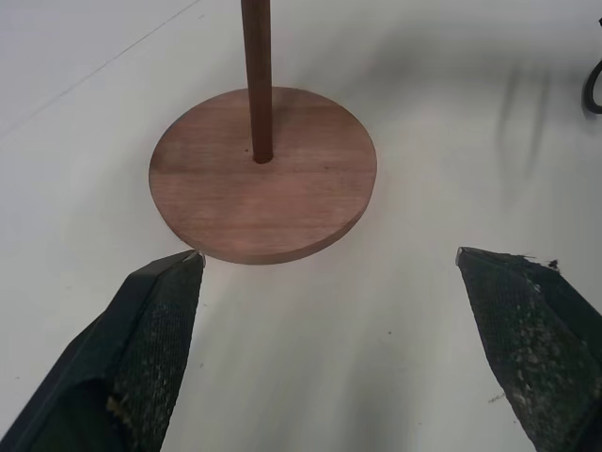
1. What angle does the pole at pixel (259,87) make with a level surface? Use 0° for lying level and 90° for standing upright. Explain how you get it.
Ends: lower (263,163); upper (255,0)
Axis, upper to lower (right, down, forward): [-0.05, 0.55, 0.83]
Up: [-0.03, -0.56, -0.83]
Result: 86°
